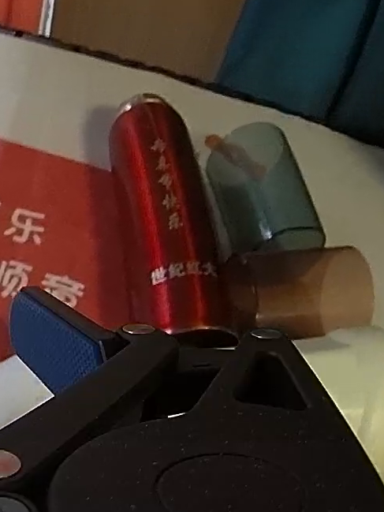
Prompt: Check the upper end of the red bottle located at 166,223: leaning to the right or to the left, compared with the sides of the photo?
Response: to the left

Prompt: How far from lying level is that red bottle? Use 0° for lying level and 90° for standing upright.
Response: 0°

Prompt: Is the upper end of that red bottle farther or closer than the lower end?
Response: farther

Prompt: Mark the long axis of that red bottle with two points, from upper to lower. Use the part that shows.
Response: 139,96 and 184,353

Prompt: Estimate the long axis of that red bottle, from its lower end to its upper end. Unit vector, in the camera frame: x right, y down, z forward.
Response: [-0.17, -0.79, 0.59]

